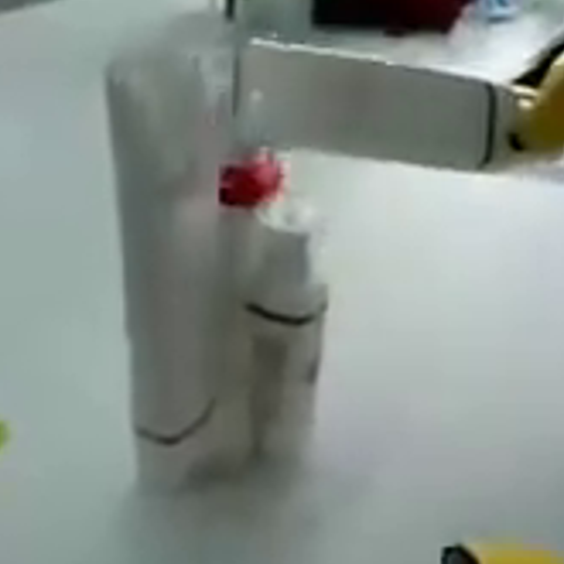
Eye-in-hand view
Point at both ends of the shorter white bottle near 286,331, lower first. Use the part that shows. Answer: 280,463 and 285,199
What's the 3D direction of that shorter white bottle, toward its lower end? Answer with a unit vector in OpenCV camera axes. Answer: (0.01, 0.88, 0.47)
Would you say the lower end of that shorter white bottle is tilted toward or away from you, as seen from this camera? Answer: away from me
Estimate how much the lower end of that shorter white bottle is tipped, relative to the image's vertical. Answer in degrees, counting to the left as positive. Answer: 1
